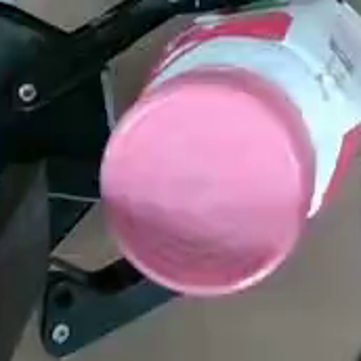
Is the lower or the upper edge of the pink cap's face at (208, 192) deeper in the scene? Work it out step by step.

Normal (right, down, forward): x=-0.18, y=0.20, z=-0.96
Result: lower

